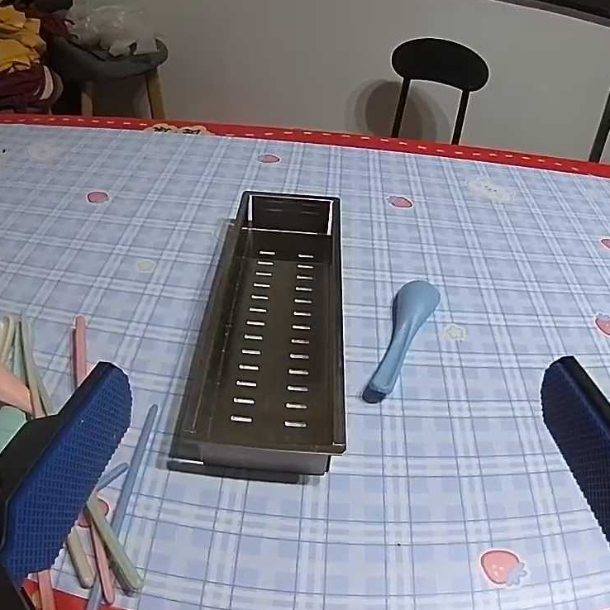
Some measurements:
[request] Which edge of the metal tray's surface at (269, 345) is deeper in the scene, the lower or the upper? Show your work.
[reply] Normal (right, down, forward): x=0.05, y=-0.73, z=-0.68
Result: upper
